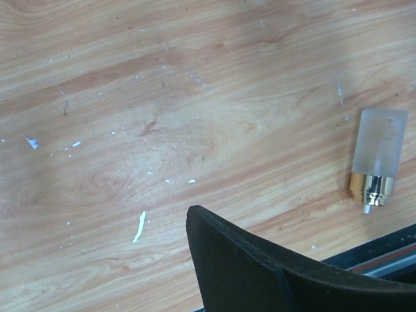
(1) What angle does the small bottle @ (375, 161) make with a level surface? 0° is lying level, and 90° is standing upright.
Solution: 2 deg.
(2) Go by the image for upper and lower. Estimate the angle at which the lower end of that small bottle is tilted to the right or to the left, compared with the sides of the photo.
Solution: To the left by 8 deg.
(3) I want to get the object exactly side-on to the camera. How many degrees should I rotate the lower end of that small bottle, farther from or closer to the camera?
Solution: Turn it closer to the camera by 2 deg.
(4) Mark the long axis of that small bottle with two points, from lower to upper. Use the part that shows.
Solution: (368, 213) and (383, 108)
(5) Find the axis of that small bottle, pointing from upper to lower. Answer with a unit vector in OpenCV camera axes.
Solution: (-0.08, 1.00, 0.06)
